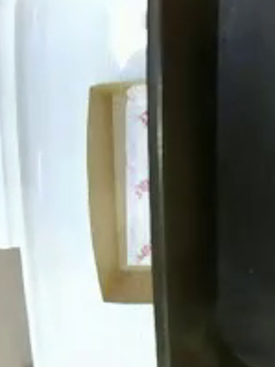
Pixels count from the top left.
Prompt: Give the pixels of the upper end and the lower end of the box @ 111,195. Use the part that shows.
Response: 104,85 and 122,305

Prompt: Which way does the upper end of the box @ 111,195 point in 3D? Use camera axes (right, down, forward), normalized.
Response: (-0.07, -0.96, -0.28)

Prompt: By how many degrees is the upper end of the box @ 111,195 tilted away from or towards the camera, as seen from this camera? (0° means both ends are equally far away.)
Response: 18° towards.

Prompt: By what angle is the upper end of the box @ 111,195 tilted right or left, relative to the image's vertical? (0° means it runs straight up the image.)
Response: 5° left.

